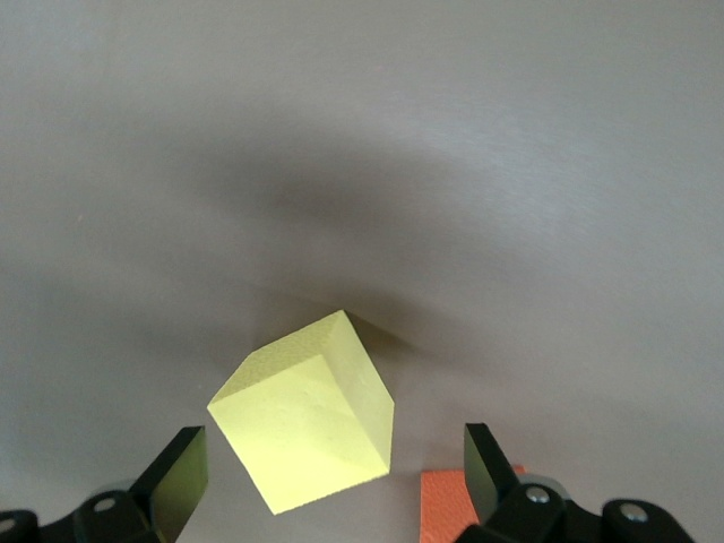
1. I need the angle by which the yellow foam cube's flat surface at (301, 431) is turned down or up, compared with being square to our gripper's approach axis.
6° down.
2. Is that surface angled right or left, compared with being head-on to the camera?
Left.
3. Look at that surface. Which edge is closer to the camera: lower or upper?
The upper edge.
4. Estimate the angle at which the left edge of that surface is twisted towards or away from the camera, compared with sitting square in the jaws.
7° away from the camera.
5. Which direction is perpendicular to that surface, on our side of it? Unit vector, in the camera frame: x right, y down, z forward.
(-0.12, 0.22, -0.97)
